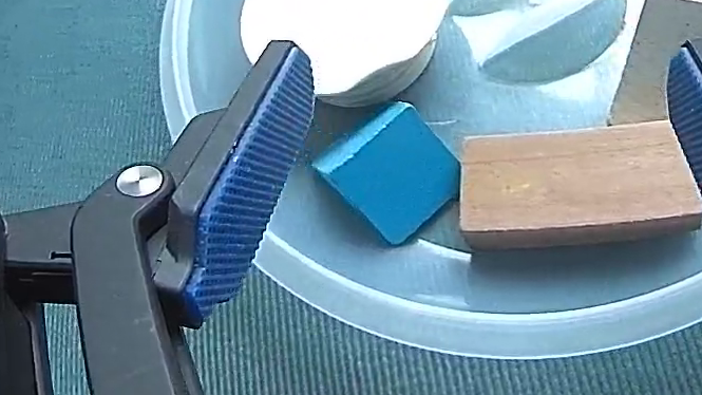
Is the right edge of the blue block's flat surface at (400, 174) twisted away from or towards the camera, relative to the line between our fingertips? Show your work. Normal (right, down, forward): x=0.22, y=0.14, z=-0.97
Line between the fingertips: x=0.98, y=0.05, z=-0.21
Result: Away.
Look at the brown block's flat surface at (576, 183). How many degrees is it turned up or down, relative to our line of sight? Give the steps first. Normal (right, down, forward): x=-0.33, y=-0.32, z=-0.89
Result: 19° up.
